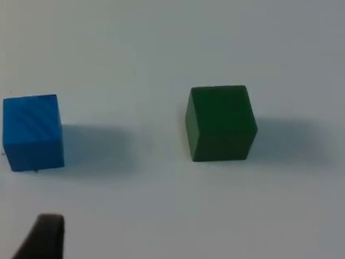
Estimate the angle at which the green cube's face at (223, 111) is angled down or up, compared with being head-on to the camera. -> Up by 35 deg.
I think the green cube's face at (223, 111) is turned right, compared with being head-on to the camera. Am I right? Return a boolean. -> True
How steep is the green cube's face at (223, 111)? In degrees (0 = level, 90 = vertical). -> 2 deg.
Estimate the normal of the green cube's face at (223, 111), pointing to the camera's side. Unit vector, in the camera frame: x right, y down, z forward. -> (0.09, -0.54, -0.84)
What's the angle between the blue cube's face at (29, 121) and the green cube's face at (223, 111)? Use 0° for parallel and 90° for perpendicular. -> 1 deg.
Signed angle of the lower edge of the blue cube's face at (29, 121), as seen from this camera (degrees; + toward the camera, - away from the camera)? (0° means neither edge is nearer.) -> 35
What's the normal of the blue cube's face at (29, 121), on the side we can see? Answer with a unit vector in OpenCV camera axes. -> (0.10, -0.56, -0.82)
